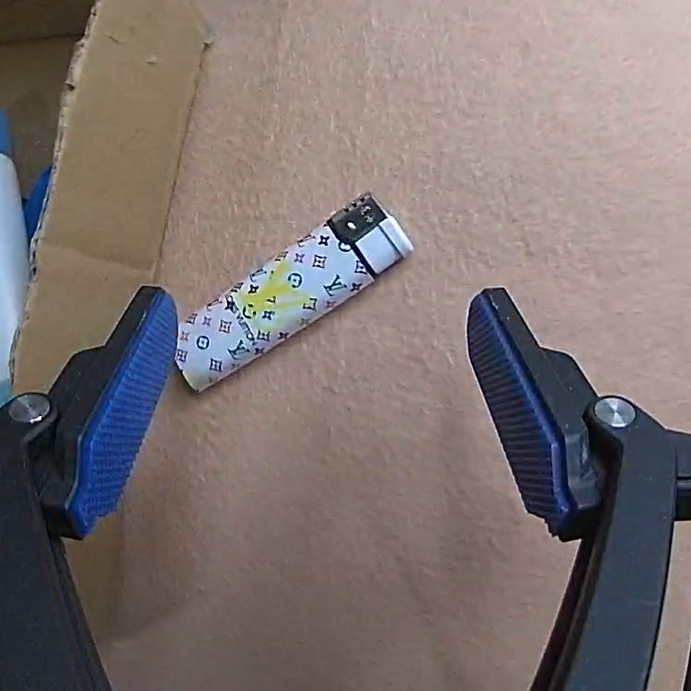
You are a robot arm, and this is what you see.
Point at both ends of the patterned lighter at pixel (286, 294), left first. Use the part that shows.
(178, 369) and (392, 216)
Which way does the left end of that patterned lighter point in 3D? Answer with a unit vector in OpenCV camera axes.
[-0.80, 0.57, 0.19]
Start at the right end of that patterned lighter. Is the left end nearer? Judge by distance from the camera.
Nope
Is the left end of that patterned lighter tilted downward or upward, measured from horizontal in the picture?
Down
